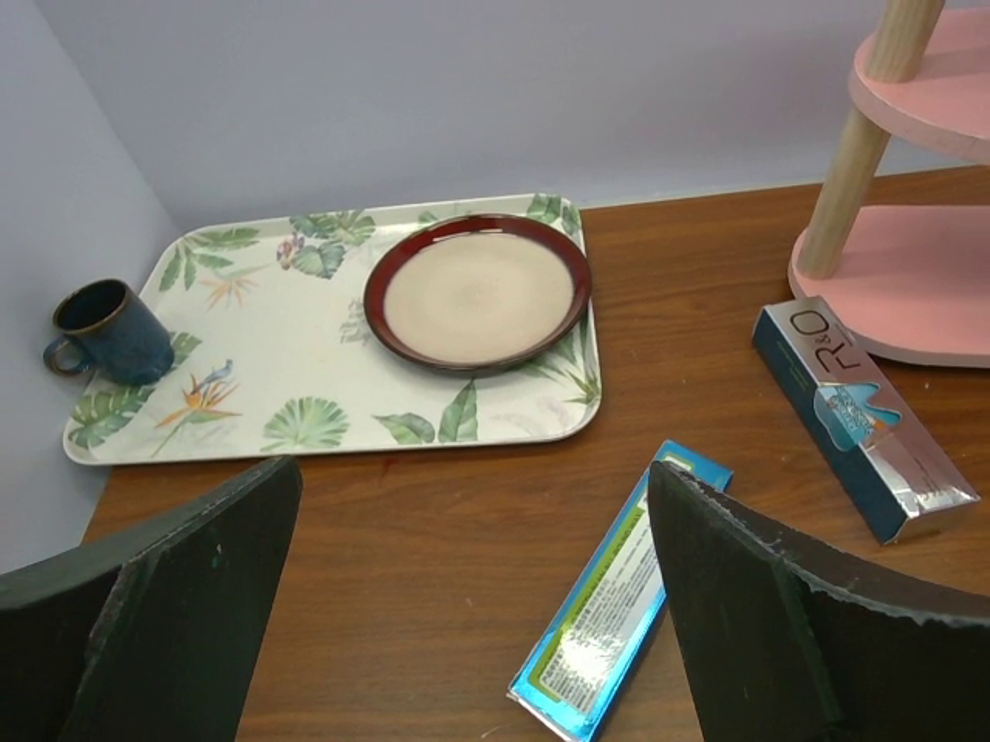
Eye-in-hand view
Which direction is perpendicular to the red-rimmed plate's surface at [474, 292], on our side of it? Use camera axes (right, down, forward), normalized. x=-0.10, y=-0.62, z=-0.78
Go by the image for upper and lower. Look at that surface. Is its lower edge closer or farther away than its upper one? closer
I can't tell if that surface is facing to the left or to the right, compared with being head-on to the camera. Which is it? to the left
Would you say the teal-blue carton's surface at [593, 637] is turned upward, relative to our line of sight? yes
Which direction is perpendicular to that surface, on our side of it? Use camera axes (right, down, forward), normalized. x=-0.11, y=-0.63, z=-0.77
